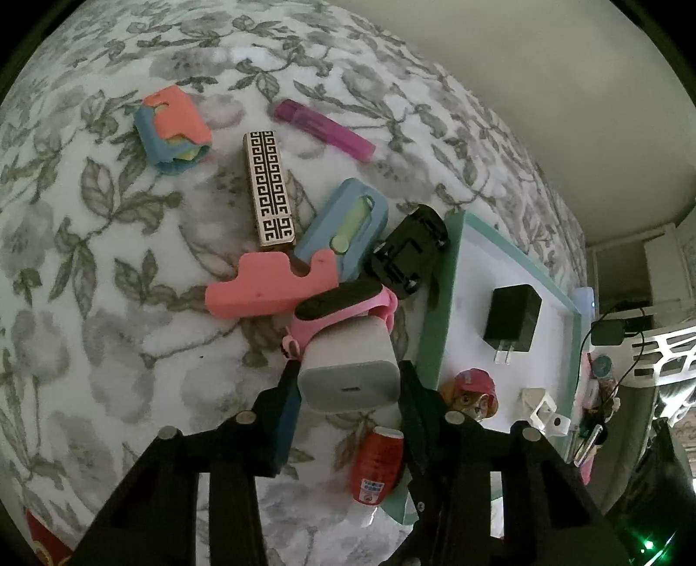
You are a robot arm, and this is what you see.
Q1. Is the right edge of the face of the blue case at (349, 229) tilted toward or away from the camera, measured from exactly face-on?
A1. Away.

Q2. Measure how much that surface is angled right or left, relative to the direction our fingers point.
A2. 22 deg right.

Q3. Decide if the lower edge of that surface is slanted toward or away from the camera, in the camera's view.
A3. Toward.

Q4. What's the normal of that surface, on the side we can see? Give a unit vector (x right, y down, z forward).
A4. [0.36, -0.25, -0.90]

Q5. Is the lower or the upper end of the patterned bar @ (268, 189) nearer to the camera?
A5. Lower.

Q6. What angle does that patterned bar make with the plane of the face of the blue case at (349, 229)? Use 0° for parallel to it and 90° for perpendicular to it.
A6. 4 deg.

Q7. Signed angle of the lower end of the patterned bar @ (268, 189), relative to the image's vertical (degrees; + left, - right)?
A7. -11

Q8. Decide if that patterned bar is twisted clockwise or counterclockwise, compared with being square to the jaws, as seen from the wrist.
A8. Counterclockwise.

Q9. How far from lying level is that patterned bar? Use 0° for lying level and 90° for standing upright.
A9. 0 deg.

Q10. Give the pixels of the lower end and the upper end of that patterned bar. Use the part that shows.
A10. (281, 248) and (257, 130)

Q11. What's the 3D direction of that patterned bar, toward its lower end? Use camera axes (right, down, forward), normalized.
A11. [0.26, 0.96, -0.08]

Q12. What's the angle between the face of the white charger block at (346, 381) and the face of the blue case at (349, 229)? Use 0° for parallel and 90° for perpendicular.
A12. 37 deg.

